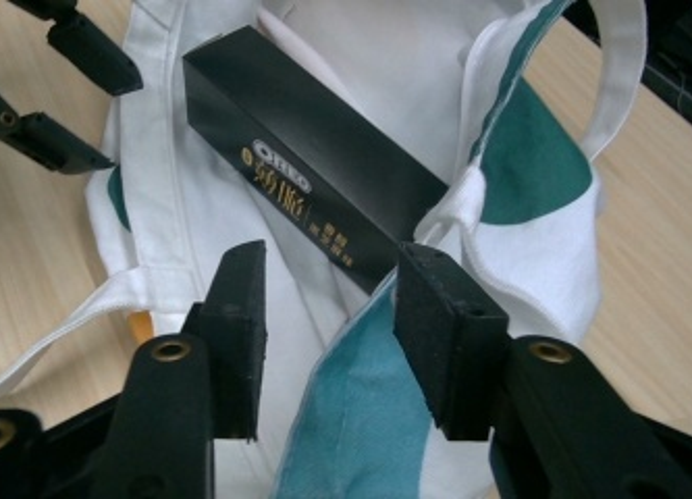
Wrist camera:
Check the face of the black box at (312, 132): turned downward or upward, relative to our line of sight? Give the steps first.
Normal (right, down, forward): x=0.24, y=-0.47, z=-0.85
Result: Up
